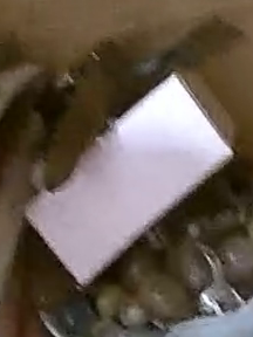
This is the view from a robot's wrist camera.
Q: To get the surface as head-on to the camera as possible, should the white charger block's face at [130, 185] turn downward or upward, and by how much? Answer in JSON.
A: {"turn": "up", "degrees": 15}
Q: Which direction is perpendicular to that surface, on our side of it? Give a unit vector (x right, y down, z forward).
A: (-0.11, 0.23, -0.97)
